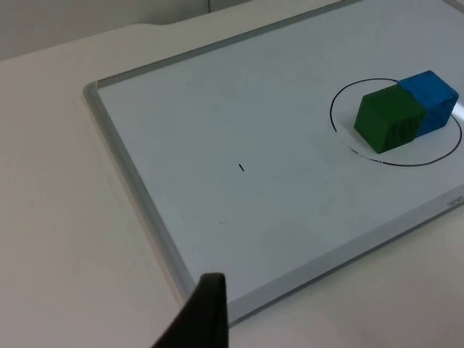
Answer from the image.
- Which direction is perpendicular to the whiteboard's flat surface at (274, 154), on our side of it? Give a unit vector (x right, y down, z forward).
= (-0.04, -0.66, -0.75)
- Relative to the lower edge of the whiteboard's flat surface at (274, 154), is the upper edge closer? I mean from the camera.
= No
